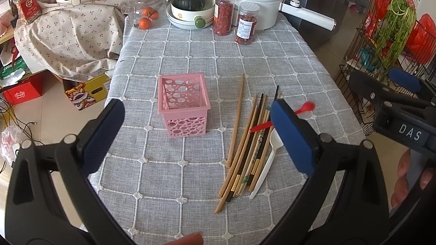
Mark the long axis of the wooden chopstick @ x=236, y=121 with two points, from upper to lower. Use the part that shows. x=243, y=73 and x=227, y=168
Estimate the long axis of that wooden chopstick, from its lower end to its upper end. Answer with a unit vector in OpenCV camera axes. (0.19, -0.84, 0.50)
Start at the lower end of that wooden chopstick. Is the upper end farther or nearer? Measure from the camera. farther
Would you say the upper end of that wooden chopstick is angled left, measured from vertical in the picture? no
